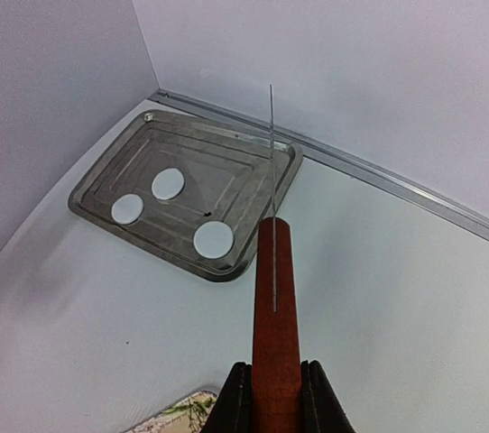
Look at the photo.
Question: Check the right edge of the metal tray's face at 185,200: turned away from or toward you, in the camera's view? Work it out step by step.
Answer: Normal (right, down, forward): (-0.13, -0.54, -0.83)
Result: toward me

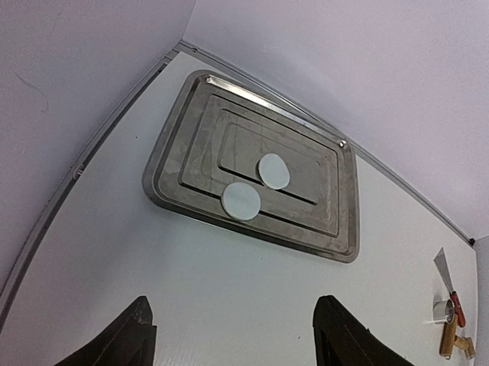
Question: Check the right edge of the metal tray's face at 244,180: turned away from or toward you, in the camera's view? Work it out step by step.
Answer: Normal (right, down, forward): (0.42, -0.40, -0.82)
Result: away from me

